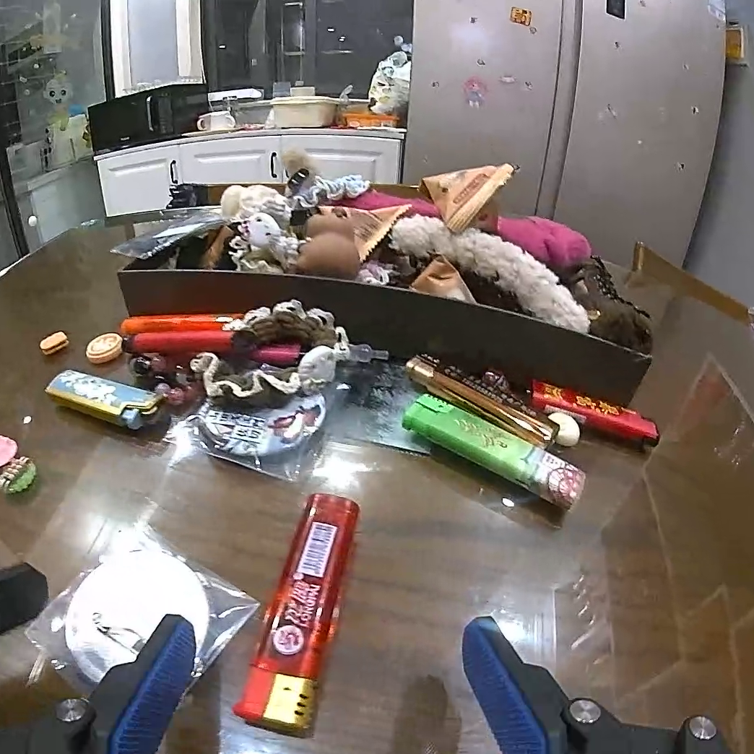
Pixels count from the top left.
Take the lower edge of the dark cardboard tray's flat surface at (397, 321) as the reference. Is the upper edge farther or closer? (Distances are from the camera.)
Closer
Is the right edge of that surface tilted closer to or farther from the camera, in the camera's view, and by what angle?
10 deg closer to the camera
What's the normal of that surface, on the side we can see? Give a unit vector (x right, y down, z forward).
(-0.20, 0.49, -0.85)
